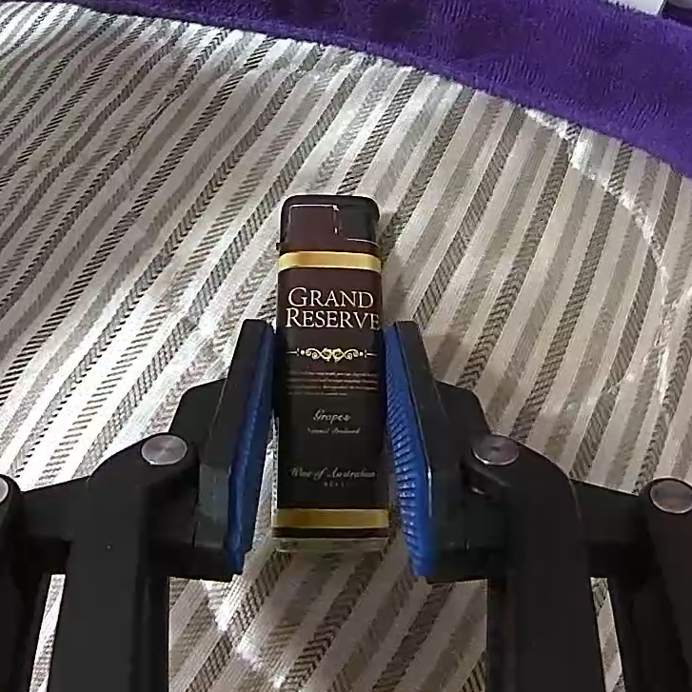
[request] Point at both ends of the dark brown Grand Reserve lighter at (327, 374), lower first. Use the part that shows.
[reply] (334, 550) and (322, 195)
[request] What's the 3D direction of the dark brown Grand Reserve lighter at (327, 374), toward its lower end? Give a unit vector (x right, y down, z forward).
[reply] x=0.04, y=0.95, z=-0.31
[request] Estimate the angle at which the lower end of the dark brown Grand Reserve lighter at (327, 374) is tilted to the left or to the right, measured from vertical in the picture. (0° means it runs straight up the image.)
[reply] 2° right
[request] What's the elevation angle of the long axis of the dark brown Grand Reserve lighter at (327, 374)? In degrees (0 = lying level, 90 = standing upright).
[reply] 2°
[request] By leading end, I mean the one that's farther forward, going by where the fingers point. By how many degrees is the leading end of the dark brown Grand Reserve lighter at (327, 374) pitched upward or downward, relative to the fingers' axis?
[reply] 42° up
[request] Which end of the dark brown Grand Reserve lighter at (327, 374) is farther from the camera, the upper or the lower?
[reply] upper
